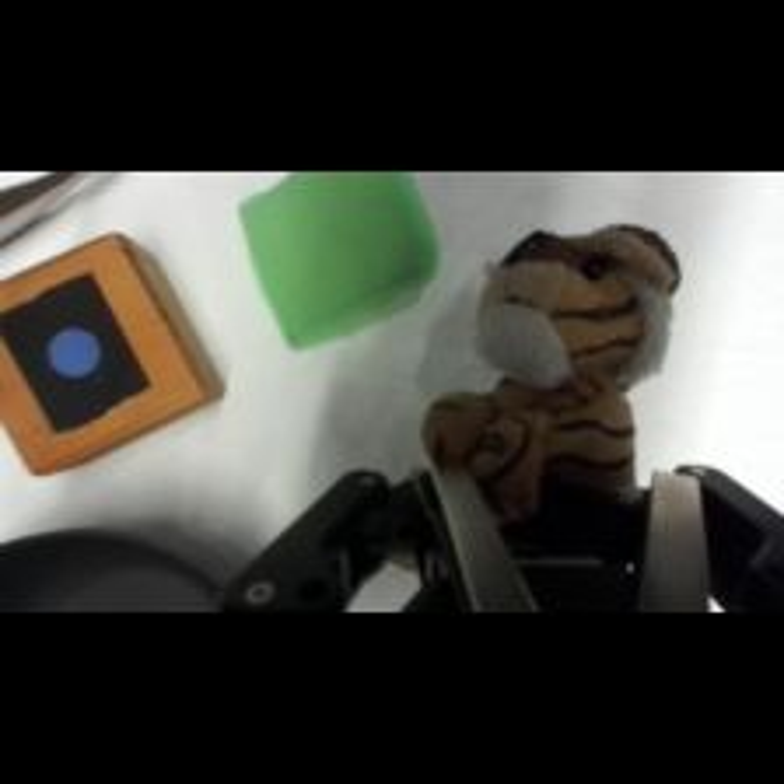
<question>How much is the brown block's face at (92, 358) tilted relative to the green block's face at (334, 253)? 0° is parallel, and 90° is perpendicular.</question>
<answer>30 degrees.</answer>
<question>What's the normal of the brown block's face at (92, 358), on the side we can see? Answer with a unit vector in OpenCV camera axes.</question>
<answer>(0.11, 0.00, -0.99)</answer>
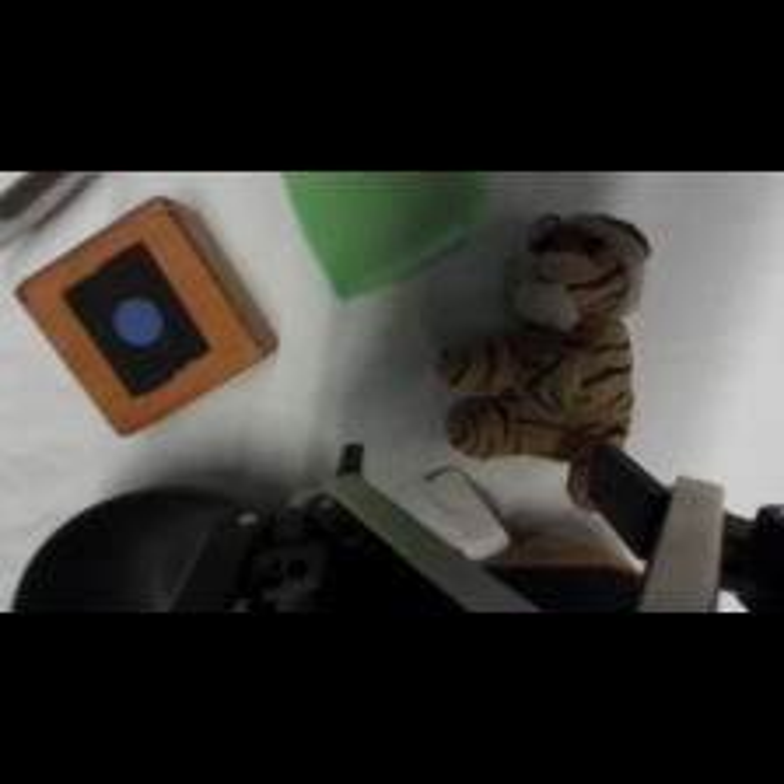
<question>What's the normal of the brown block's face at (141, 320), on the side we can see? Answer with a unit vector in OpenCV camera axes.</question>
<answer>(0.03, 0.19, -0.98)</answer>
